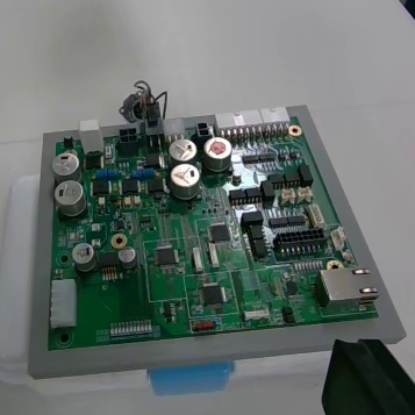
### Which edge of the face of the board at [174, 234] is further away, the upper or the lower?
Upper

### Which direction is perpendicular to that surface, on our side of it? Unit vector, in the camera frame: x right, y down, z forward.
(0.05, -0.50, -0.86)

